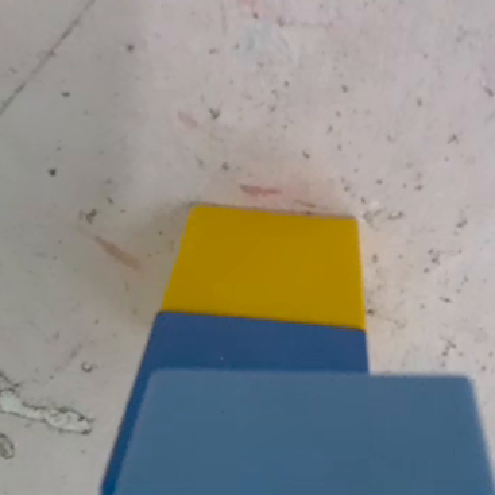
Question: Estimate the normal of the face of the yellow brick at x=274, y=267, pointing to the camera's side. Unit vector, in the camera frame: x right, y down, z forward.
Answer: (0.05, -0.90, -0.43)

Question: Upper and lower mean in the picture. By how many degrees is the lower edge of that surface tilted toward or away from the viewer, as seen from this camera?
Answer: toward by 63 degrees

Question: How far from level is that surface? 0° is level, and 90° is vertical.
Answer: 90 degrees

